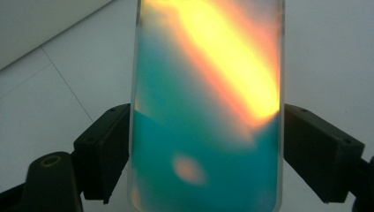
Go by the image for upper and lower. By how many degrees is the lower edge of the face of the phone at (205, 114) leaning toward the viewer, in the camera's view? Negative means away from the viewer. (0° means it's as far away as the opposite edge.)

1

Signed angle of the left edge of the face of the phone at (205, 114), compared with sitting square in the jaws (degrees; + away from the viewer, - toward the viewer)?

1

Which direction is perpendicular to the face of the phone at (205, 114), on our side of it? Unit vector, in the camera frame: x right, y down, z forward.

[-0.01, -0.07, -1.00]

